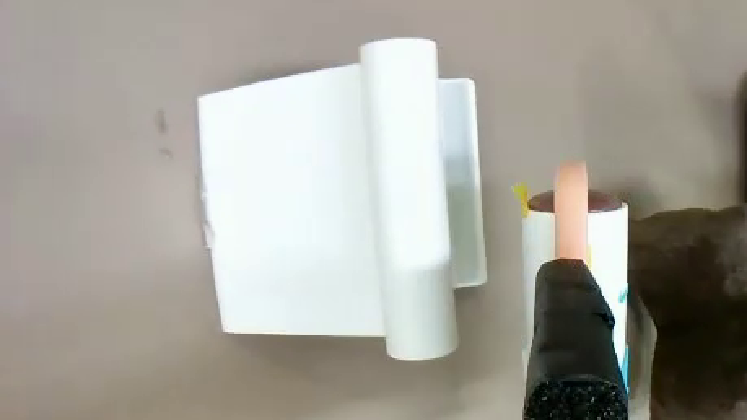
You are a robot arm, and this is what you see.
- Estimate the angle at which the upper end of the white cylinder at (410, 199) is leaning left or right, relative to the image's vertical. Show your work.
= Ends: upper (403, 39); lower (422, 359)
Result: 3° left
